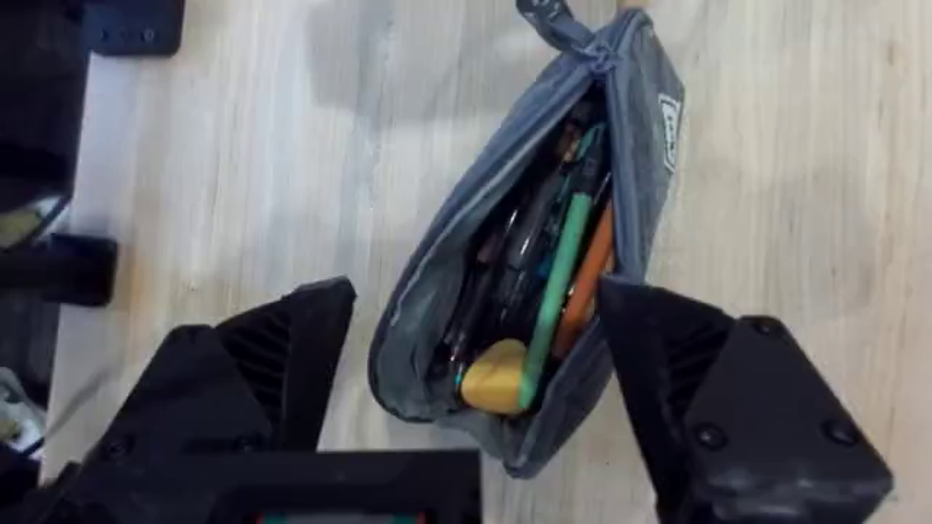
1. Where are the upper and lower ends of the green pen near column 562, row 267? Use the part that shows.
column 602, row 124 and column 522, row 408
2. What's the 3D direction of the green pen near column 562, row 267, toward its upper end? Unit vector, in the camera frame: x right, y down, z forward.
[0.26, -0.96, -0.10]
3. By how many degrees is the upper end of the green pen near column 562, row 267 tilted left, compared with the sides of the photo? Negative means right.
-16
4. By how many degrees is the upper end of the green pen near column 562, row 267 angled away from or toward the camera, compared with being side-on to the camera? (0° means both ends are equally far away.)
toward by 4°
